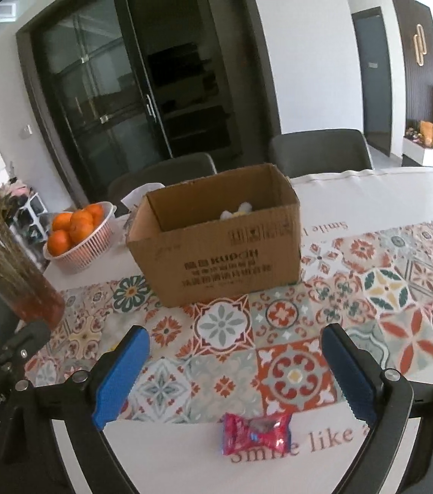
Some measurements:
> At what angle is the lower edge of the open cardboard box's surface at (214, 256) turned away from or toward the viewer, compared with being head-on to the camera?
away from the viewer by 42°
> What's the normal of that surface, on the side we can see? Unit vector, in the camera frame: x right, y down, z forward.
(0.03, 0.64, -0.76)
